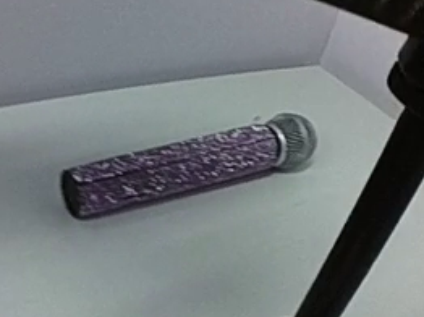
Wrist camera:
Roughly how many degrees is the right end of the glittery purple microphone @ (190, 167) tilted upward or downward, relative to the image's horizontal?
15 degrees up
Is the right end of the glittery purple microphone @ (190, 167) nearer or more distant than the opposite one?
More distant
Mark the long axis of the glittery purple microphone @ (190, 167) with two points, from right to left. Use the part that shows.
(316, 135) and (64, 201)
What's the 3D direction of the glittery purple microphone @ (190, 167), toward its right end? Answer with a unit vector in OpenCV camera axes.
x=0.82, y=-0.21, z=0.54
